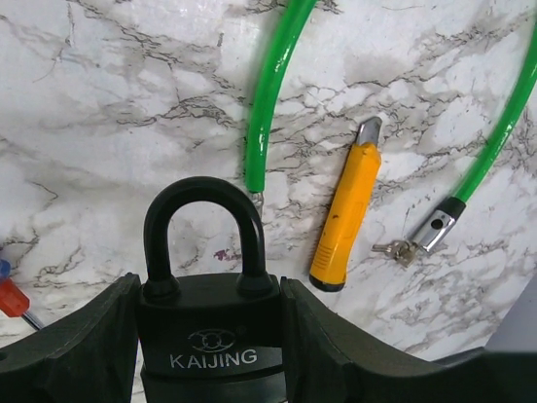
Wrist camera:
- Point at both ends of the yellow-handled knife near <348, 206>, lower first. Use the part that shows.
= <321, 289> and <378, 117>
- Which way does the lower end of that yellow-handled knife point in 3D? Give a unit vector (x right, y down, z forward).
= [-0.23, 0.94, 0.25]
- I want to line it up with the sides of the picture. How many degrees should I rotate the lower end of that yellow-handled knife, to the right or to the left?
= Turn it to the right by 18°
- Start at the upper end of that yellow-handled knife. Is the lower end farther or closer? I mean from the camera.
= Farther
